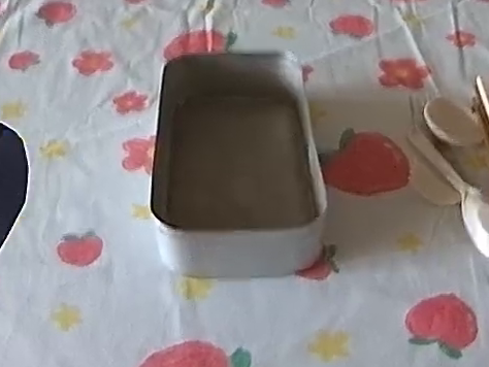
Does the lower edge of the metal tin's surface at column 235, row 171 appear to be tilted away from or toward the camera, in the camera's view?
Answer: Toward the camera
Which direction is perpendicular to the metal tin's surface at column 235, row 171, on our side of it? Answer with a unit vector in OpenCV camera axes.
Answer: (-0.01, -0.68, -0.74)
